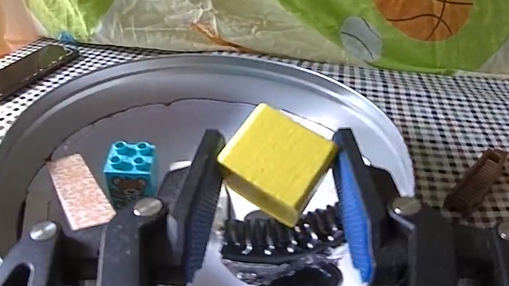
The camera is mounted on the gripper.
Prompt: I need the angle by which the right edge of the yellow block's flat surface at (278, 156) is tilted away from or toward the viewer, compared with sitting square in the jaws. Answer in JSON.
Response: {"direction": "toward", "degrees": 1}

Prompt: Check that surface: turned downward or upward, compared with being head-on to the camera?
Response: Up

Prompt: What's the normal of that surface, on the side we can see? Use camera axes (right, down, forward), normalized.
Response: x=-0.05, y=-0.38, z=-0.92

